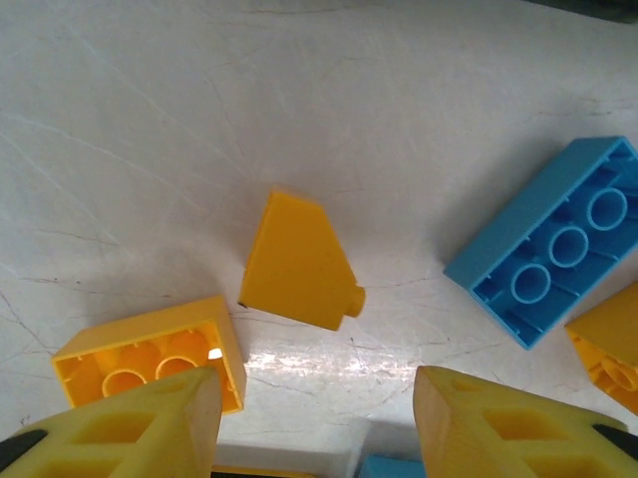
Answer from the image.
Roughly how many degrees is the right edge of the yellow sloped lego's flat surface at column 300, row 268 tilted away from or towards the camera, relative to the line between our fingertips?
5° away from the camera
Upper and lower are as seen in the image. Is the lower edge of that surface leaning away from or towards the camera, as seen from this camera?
away from the camera
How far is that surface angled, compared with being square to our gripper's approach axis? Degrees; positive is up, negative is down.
13
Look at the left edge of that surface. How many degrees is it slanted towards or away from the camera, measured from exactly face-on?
3° towards the camera
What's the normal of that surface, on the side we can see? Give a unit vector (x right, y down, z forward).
(0.10, 0.22, -0.97)
